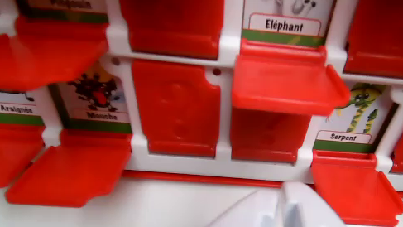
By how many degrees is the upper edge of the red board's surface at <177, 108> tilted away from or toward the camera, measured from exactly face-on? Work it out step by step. Normal (right, down, forward): (-0.13, 0.53, -0.84)
Result: toward the camera by 32 degrees
